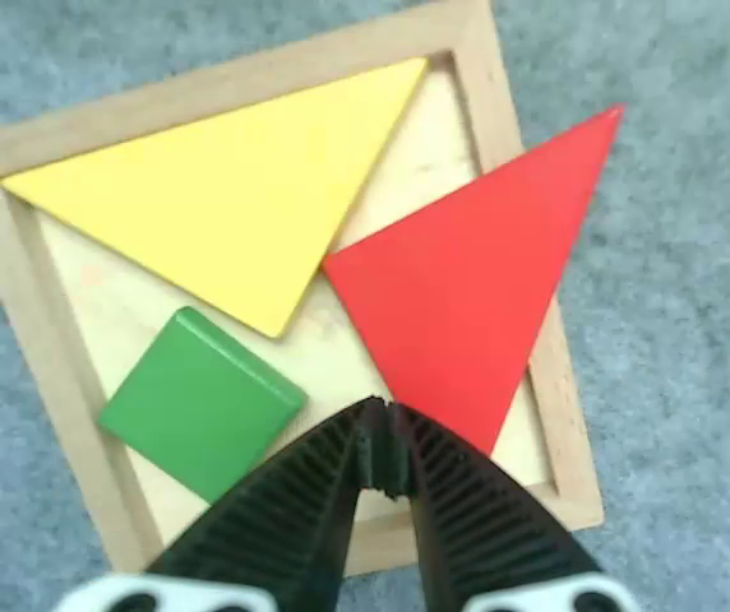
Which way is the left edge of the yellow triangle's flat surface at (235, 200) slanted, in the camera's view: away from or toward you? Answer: away
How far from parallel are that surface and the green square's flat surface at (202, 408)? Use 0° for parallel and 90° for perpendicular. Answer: 4 degrees
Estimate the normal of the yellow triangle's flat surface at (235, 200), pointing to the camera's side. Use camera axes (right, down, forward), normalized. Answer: [-0.15, 0.14, -0.98]
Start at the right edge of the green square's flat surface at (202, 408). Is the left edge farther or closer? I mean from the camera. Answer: farther
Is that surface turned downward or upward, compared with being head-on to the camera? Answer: down
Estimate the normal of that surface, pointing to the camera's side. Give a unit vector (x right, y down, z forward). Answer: [-0.15, 0.20, -0.97]
